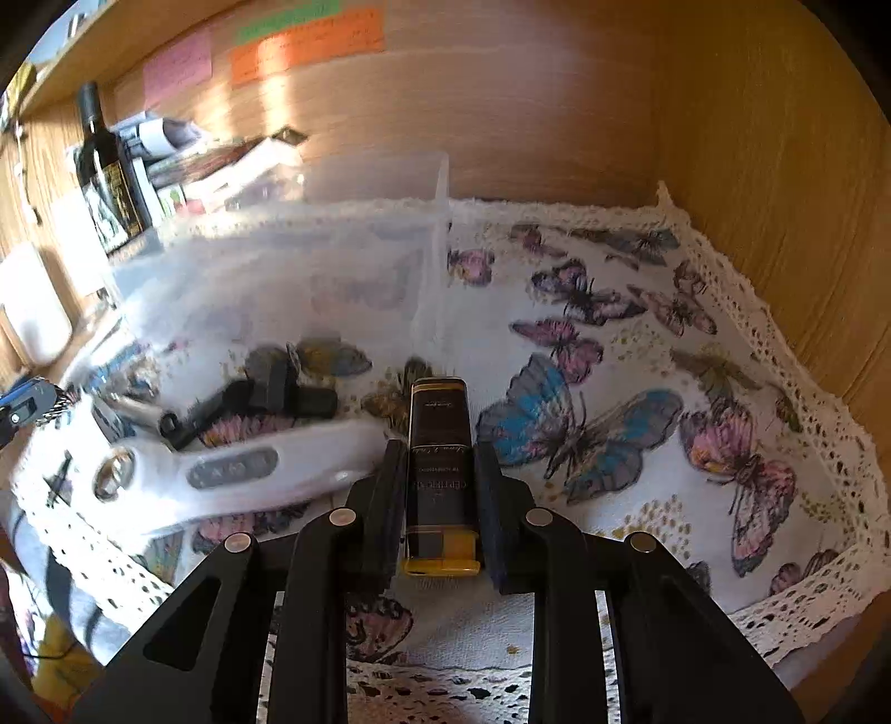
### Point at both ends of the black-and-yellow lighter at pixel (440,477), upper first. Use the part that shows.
(436,377) and (444,577)

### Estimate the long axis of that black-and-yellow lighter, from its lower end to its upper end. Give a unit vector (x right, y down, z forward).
(-0.05, -0.72, 0.69)

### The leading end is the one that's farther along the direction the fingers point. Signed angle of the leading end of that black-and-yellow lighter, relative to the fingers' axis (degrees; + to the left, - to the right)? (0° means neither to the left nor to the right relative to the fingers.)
2

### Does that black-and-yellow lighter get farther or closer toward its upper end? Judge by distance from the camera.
Farther.

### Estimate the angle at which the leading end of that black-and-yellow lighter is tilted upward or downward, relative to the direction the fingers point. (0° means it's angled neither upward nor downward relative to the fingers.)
33° up.

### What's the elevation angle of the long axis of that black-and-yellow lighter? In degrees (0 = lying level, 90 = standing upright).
1°.

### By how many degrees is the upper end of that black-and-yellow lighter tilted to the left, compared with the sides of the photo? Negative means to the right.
2

